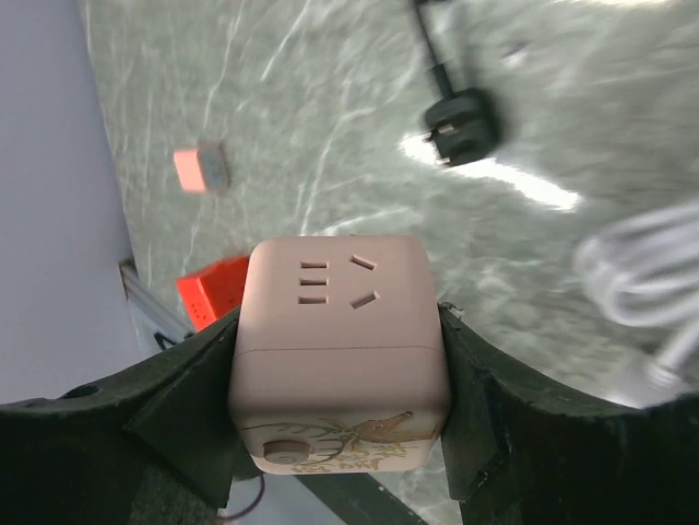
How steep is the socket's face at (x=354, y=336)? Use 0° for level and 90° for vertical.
74 deg
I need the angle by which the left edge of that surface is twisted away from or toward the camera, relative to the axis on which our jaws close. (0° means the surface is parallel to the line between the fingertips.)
Toward by 2 deg
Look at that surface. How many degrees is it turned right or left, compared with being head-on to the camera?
Right by 1 deg
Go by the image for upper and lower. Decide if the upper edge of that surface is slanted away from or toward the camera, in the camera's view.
Away
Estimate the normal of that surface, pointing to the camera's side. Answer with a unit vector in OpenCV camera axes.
x=0.01, y=-0.63, z=-0.78
